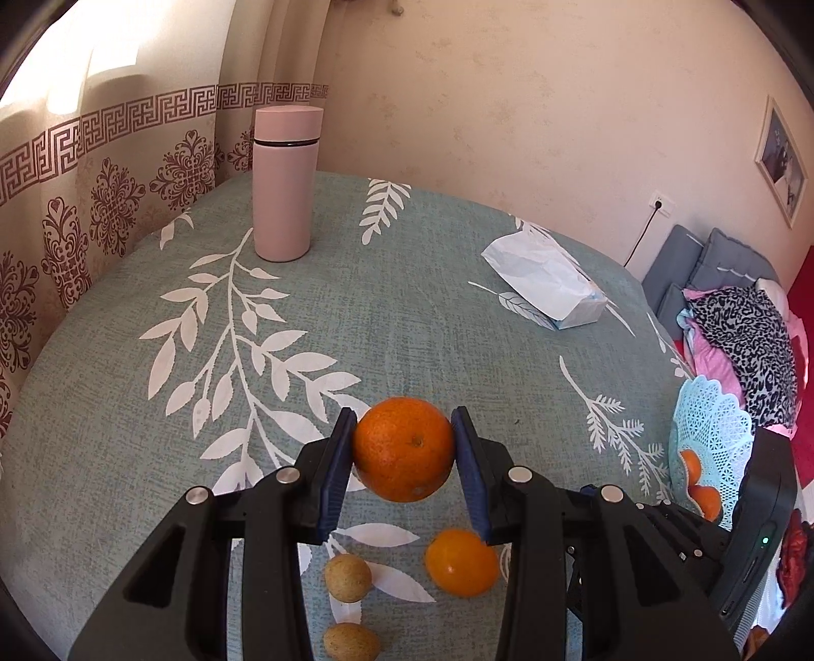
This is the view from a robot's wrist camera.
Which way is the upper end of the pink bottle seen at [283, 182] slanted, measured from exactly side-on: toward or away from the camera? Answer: toward the camera
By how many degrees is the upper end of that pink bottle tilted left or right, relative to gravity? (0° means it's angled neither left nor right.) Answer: left by 2°
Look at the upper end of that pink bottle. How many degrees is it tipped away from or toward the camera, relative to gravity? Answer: away from the camera by 1°
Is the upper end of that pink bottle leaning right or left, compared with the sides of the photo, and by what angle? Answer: right by 1°
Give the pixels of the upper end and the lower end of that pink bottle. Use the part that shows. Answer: [287, 105] and [284, 261]
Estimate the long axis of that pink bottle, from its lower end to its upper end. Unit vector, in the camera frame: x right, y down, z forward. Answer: [0.20, -0.69, -0.70]
